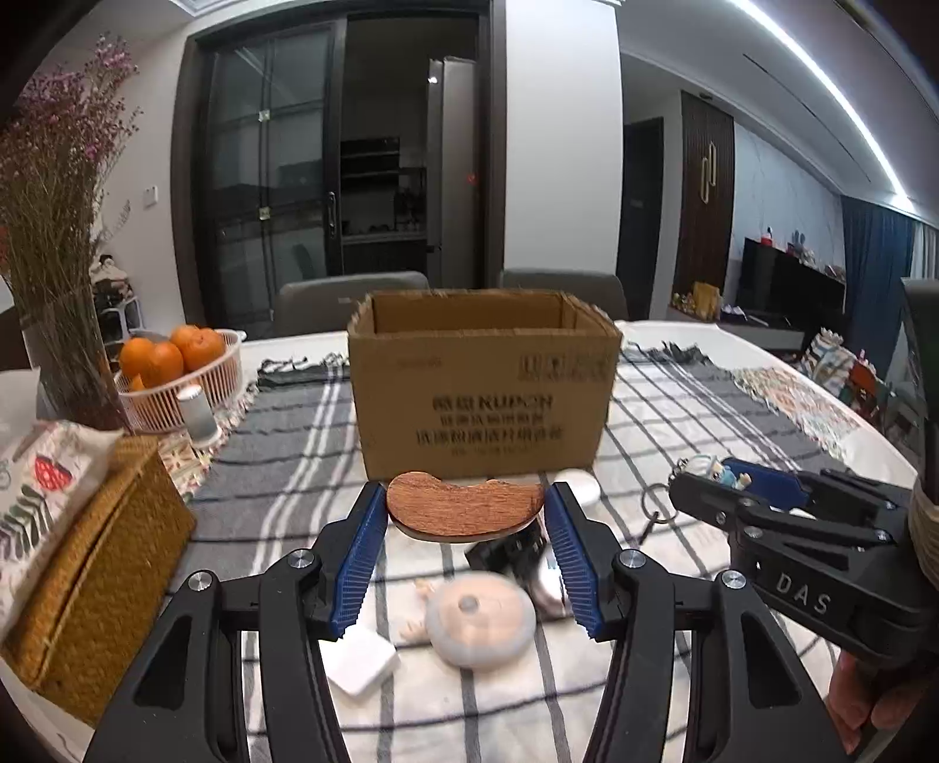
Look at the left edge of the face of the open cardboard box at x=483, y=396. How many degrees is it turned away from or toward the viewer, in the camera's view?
9° toward.

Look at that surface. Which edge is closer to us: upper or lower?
Upper.

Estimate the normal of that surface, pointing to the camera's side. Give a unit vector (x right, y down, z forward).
(0.10, 0.47, -0.88)

